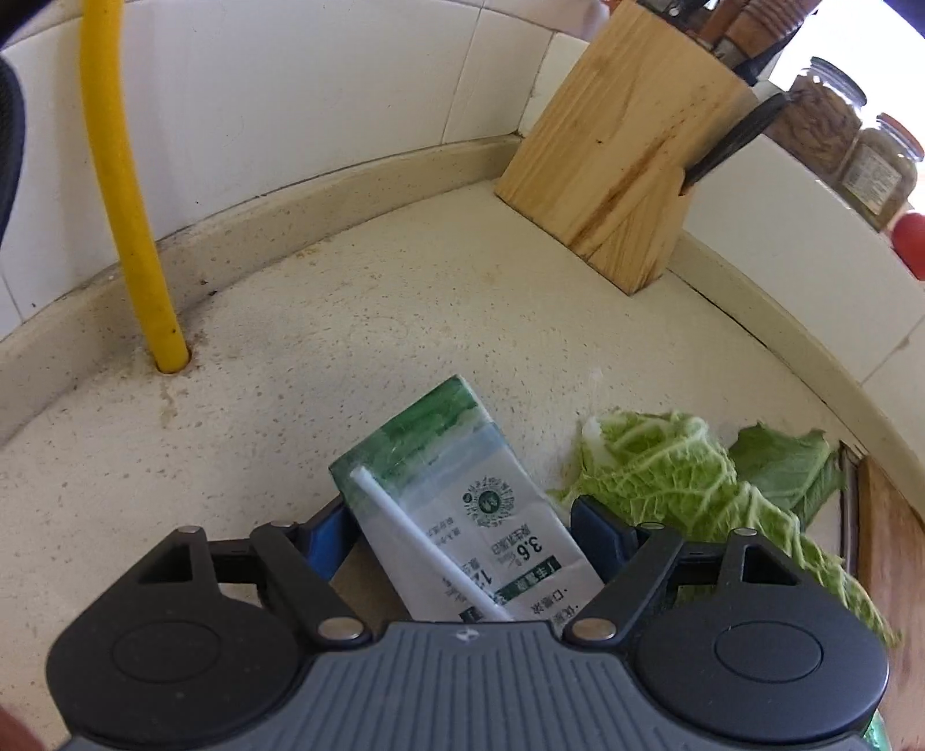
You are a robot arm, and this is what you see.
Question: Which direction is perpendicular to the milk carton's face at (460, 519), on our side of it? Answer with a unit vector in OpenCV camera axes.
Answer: x=-0.19, y=-0.37, z=-0.91

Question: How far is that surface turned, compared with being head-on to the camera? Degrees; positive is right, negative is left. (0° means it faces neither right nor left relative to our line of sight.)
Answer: -11

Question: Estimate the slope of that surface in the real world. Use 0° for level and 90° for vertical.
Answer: 31 degrees

